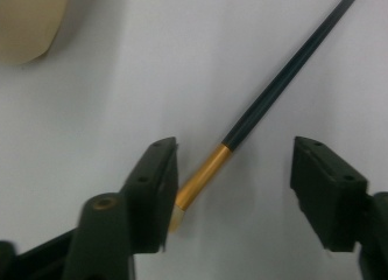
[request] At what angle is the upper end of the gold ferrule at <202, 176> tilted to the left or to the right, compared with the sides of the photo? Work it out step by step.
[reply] Ends: upper <226, 147>; lower <178, 206>
Result: 40° to the right
